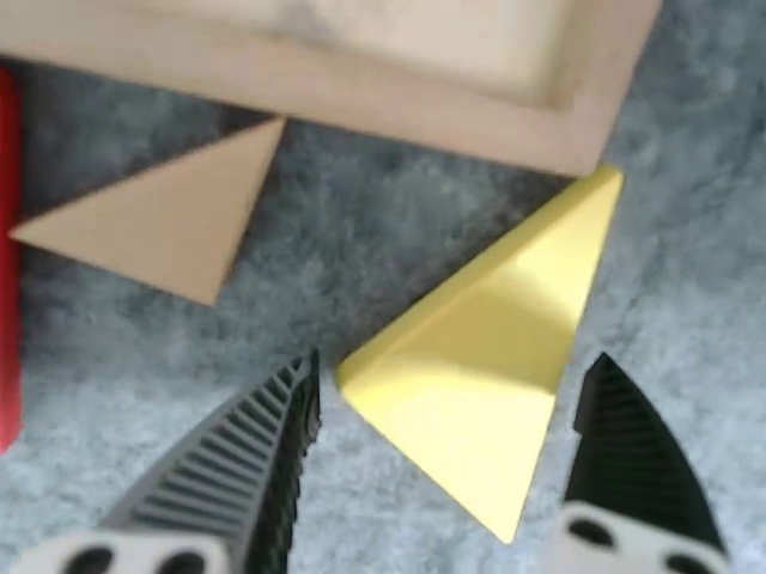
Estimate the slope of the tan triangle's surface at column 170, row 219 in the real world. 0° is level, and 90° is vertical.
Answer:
2 deg.
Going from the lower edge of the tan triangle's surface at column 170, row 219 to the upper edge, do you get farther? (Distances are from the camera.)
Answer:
No.
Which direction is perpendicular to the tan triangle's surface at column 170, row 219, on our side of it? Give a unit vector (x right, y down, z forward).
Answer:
x=0.17, y=0.40, z=-0.90
